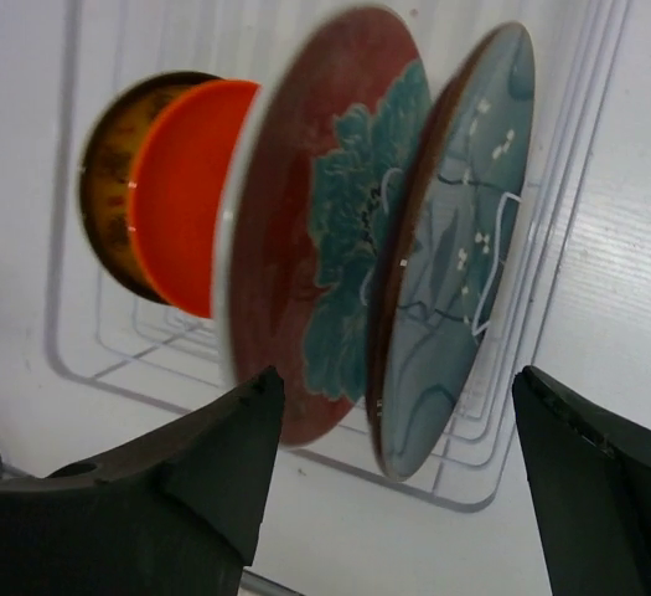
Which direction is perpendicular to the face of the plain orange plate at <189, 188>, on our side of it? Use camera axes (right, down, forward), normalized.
(0.52, 0.24, -0.82)
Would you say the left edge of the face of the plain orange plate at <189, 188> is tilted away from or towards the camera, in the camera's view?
towards
